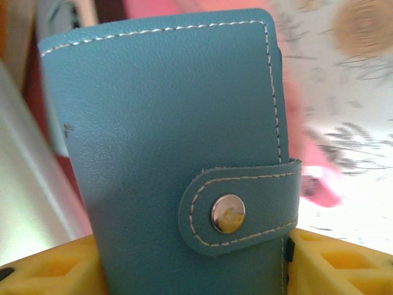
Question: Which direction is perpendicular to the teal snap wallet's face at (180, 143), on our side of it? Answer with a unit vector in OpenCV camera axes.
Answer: [0.18, 0.11, -0.98]

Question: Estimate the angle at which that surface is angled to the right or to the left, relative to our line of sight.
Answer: 7 degrees right.

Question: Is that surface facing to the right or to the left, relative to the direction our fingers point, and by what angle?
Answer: 11 degrees right.

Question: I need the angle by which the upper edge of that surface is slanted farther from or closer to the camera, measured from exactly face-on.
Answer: 5 degrees closer.

